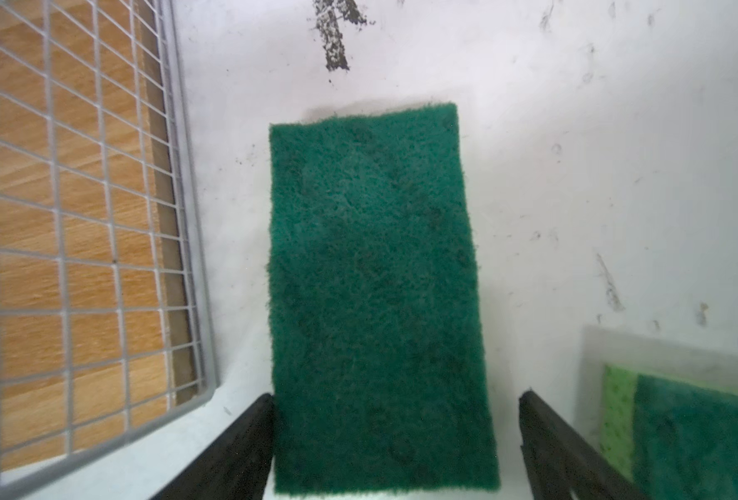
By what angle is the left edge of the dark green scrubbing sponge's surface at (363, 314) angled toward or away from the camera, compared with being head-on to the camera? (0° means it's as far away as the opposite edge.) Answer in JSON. {"direction": "away", "degrees": 10}
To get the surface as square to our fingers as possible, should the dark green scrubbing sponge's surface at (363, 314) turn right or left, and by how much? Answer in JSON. {"turn": "right", "degrees": 4}
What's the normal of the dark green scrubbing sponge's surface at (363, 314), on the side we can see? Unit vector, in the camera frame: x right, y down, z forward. (-0.15, -0.13, -0.98)
